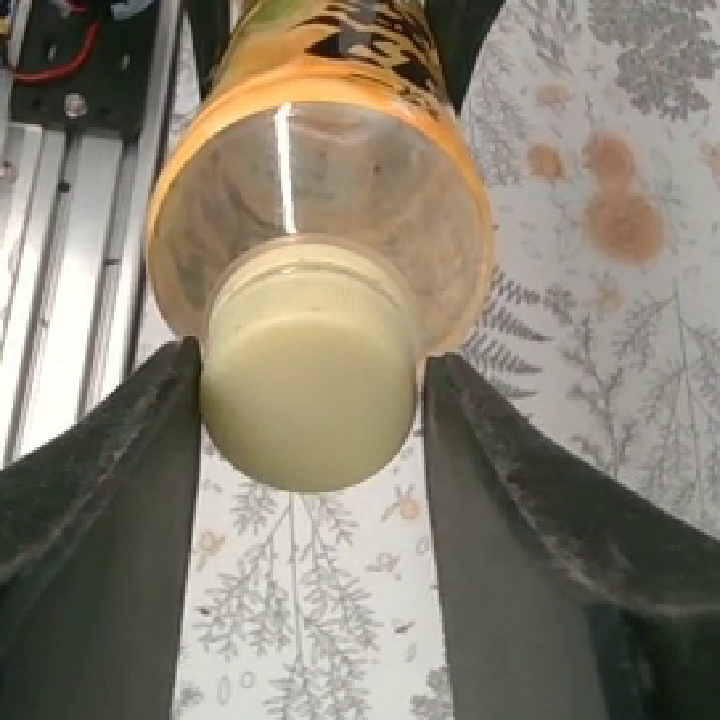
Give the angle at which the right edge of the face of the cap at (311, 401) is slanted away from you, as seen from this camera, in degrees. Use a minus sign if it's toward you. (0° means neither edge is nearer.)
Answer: 1
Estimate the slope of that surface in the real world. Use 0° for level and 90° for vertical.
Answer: 44 degrees
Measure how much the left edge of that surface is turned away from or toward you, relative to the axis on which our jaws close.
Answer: toward by 2 degrees
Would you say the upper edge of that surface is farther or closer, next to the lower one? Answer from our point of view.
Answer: closer
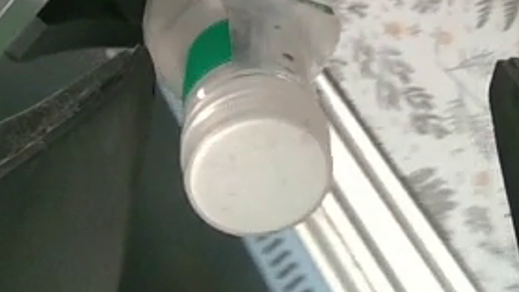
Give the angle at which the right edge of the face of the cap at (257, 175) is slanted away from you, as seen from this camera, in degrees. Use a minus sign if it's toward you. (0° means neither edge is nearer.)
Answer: 4
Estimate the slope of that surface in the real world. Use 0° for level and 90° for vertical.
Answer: 49 degrees
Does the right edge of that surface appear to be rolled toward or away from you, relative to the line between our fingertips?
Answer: away
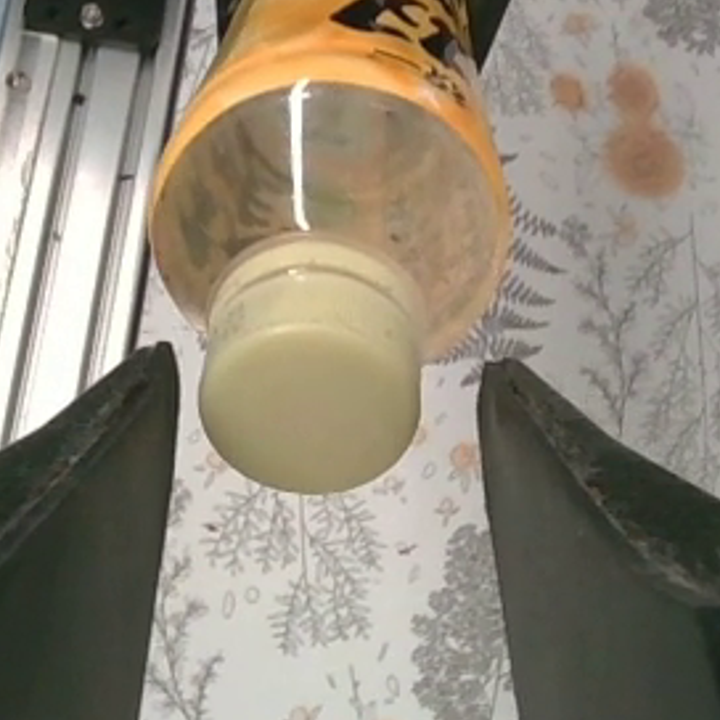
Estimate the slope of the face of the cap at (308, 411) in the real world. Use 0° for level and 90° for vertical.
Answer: 50 degrees
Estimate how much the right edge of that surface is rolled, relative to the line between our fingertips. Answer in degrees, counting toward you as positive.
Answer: -1
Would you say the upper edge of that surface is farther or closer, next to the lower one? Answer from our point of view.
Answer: closer
